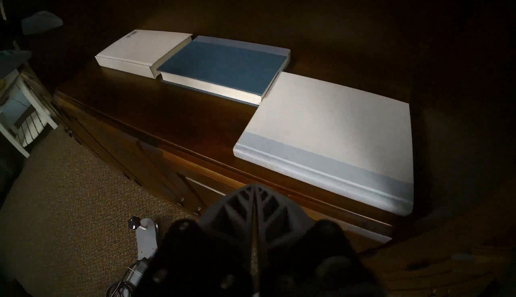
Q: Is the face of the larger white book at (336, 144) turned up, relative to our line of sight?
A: Yes.
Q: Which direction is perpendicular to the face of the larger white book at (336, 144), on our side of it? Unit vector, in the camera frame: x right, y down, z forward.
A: x=-0.05, y=-0.55, z=-0.83
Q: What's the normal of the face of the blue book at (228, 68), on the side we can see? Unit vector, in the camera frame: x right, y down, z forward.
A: x=-0.05, y=-0.55, z=-0.84
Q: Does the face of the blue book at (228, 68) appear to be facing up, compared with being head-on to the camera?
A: Yes.
